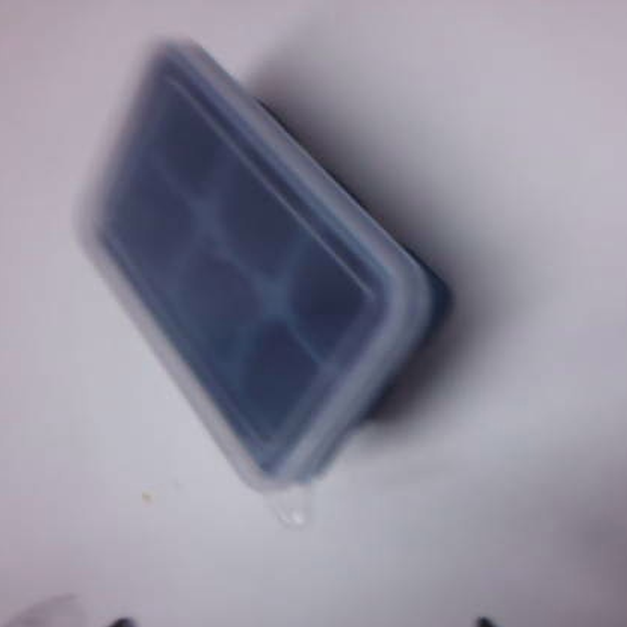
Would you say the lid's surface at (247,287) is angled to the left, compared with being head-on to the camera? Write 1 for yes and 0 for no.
1
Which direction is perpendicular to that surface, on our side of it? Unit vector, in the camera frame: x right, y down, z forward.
[-0.72, 0.04, -0.70]
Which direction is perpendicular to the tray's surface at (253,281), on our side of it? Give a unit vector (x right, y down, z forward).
[-0.72, 0.04, -0.70]
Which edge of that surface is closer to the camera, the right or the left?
The right edge
